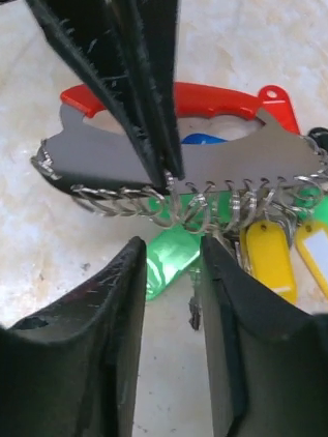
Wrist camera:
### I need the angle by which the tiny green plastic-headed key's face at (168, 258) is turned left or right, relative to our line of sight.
Right by 3 deg

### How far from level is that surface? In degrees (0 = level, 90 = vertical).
6 deg

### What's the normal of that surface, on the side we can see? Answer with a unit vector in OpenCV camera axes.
x=0.04, y=-0.21, z=-0.98

